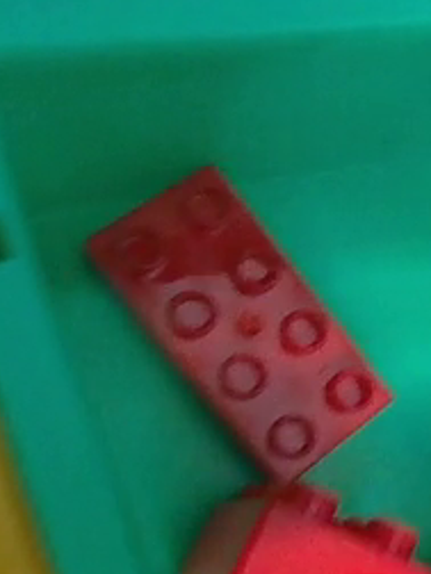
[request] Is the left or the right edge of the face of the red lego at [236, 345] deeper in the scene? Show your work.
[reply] Normal (right, down, forward): [0.12, -0.20, -0.97]
Result: The right edge
